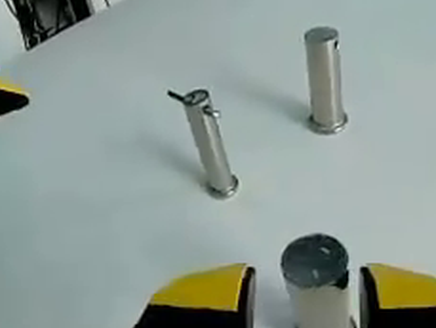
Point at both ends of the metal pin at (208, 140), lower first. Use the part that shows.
(225, 197) and (192, 84)
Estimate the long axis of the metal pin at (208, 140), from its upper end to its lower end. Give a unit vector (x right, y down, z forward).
x=0.21, y=0.73, z=0.65
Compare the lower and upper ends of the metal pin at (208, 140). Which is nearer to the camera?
Upper
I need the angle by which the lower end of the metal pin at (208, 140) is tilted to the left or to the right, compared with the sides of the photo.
Right by 16 degrees
